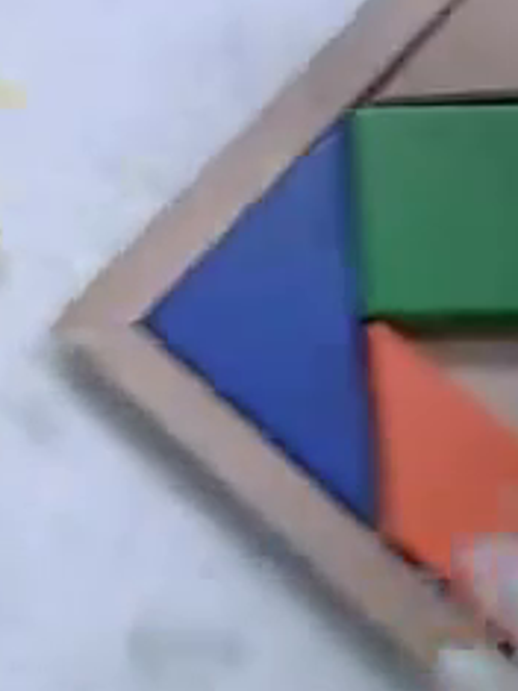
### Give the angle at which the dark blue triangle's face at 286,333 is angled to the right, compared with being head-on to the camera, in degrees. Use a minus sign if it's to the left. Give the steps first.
Normal (right, down, forward): x=0.11, y=-0.22, z=-0.97
Result: 8

